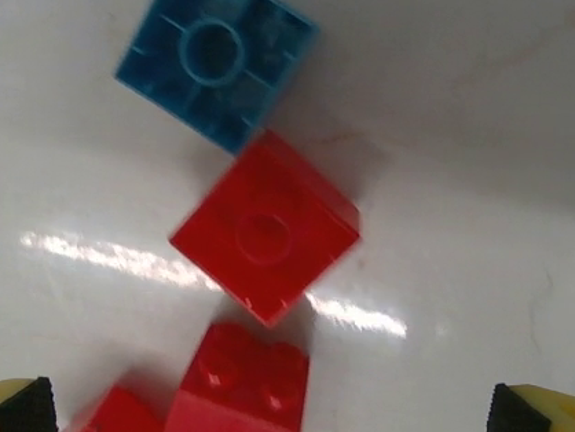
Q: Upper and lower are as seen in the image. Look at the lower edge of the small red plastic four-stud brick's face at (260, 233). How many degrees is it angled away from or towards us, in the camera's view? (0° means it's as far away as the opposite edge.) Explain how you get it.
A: Normal (right, down, forward): x=-0.14, y=0.31, z=-0.94
Result: Away by 20 deg
